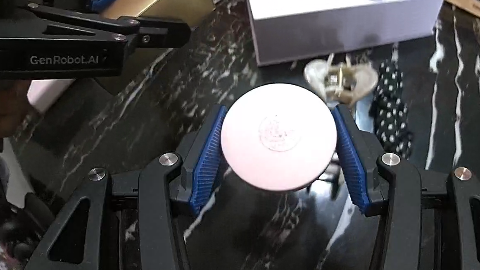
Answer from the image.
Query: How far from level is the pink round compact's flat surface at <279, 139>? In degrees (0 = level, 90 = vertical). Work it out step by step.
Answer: Normal (right, down, forward): x=-0.18, y=-0.29, z=-0.94
Up: x=-0.17, y=-0.44, z=-0.88
Result: 9°.
